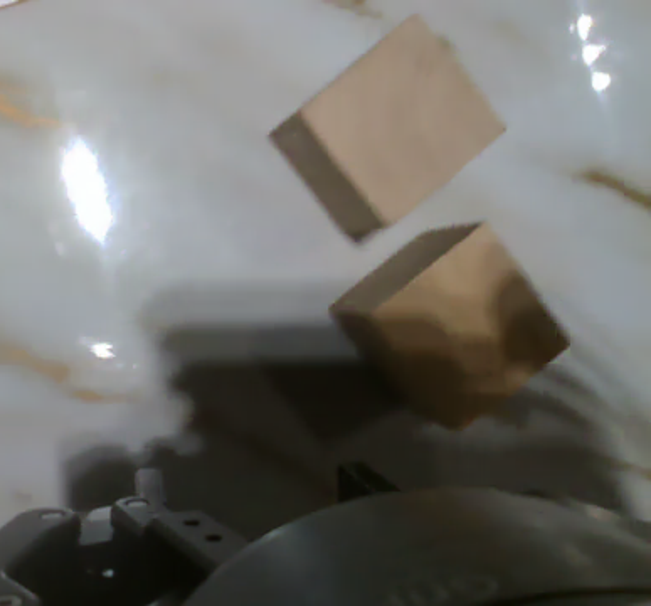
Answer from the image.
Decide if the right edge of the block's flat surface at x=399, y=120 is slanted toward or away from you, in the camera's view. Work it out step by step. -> Normal (right, down, forward): x=0.26, y=0.04, z=-0.97
Result: Away from me.
